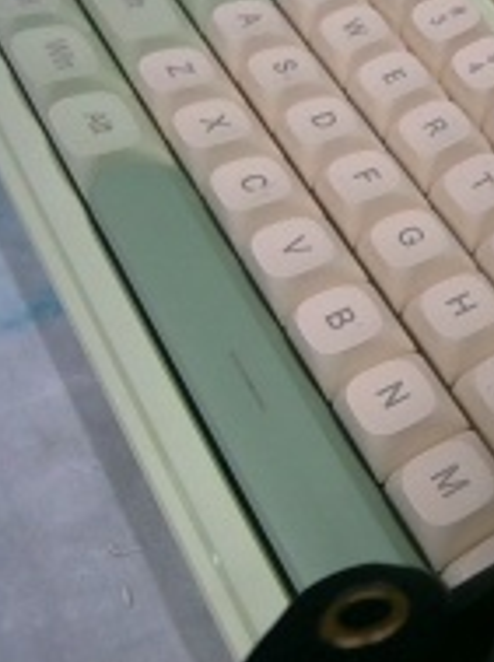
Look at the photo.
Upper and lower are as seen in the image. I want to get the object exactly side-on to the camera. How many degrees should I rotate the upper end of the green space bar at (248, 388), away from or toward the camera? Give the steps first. Ends: upper (115, 156); lower (368, 596)
Axis, lower to upper (right, down, forward): [-0.37, -0.71, 0.60]
Result: turn it toward the camera by 37°
